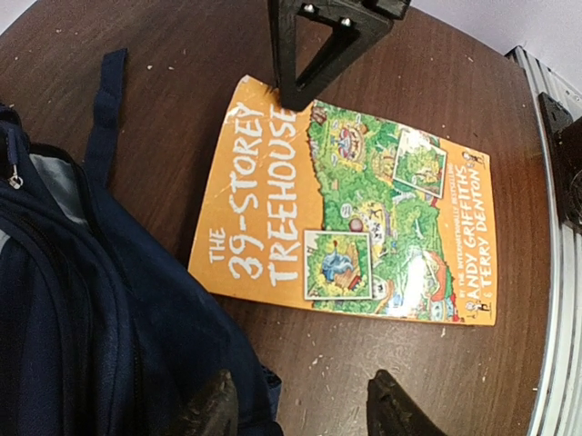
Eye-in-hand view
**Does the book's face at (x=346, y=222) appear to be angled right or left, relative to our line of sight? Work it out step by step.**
Normal (right, down, forward): x=0.13, y=-0.30, z=-0.95
Result: Right.

